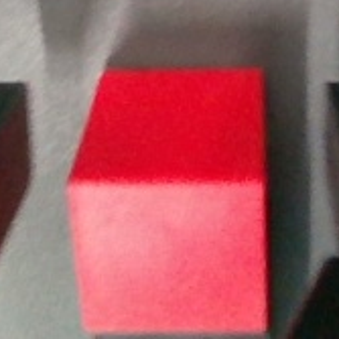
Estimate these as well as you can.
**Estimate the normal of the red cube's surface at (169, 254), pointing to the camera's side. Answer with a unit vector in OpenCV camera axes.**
x=-0.09, y=0.59, z=-0.80

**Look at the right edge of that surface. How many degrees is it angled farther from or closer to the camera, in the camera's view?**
closer to the camera by 6 deg

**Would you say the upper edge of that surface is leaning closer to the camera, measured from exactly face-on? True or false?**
true

